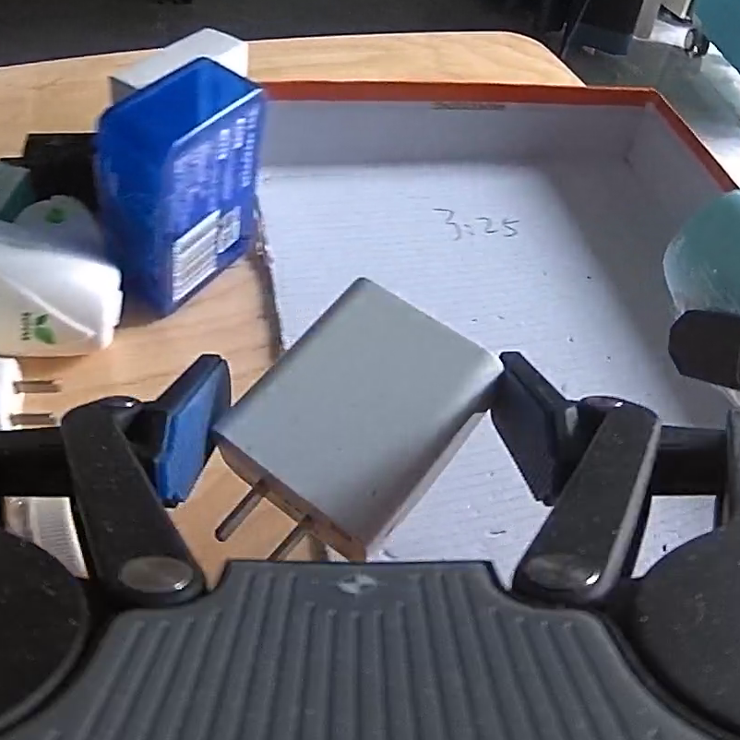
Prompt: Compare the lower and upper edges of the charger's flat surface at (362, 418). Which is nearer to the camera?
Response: lower

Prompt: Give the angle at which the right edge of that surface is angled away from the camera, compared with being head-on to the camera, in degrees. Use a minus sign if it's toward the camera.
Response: 0

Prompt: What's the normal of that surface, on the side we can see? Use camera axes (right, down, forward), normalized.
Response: x=0.01, y=-0.44, z=-0.90

